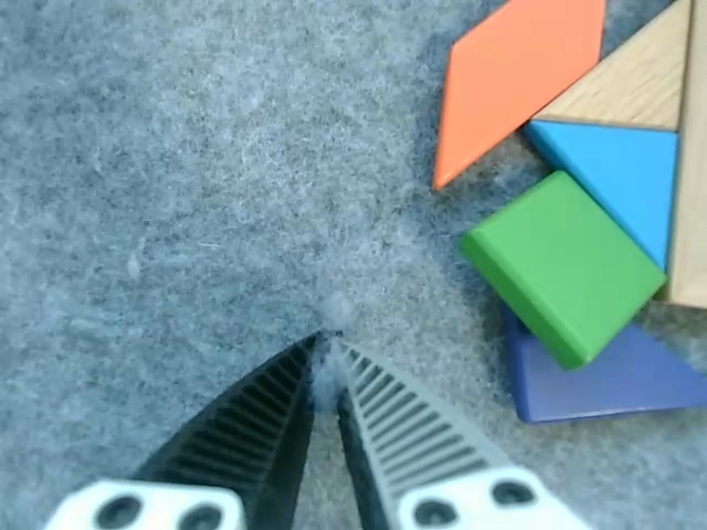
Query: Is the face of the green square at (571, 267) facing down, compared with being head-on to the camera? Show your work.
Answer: Normal (right, down, forward): x=0.23, y=-0.34, z=-0.91
Result: no
